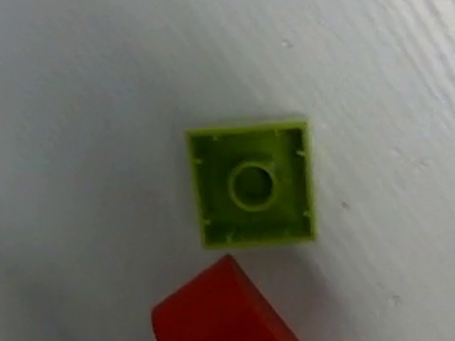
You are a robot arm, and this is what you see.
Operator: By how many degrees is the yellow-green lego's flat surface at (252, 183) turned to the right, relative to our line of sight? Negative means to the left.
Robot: -7
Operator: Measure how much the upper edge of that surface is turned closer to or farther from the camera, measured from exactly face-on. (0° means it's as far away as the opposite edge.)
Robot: 13° closer
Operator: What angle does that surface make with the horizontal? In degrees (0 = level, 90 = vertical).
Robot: 3°
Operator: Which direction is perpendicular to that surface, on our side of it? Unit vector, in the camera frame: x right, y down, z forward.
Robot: x=-0.15, y=0.21, z=-0.97
